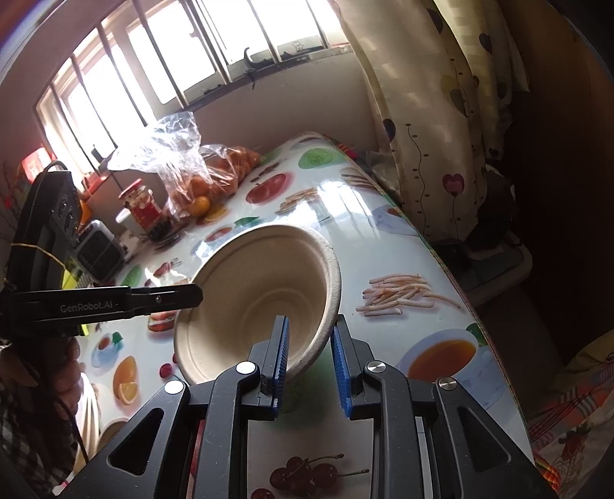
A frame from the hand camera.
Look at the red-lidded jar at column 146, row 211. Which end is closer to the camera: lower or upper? upper
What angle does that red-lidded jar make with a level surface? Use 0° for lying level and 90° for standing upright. 86 degrees
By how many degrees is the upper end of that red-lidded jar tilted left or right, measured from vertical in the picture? left by 35 degrees
